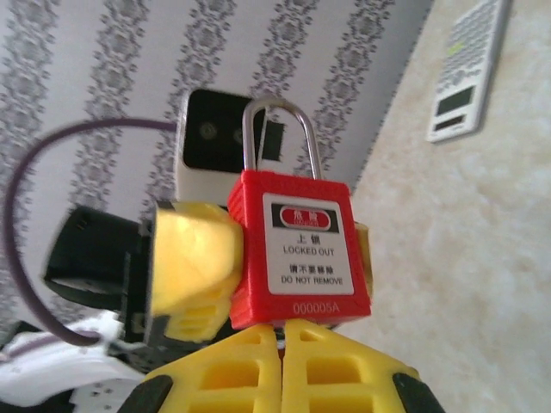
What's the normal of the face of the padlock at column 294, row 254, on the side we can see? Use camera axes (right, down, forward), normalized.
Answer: x=0.35, y=-0.38, z=-0.86
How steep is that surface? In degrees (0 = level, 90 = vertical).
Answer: 87 degrees
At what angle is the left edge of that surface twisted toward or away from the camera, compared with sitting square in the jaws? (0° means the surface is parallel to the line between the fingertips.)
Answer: 20 degrees toward the camera
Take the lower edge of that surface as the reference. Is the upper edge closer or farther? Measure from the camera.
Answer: Farther
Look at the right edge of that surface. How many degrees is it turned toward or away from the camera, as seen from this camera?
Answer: 24 degrees away from the camera
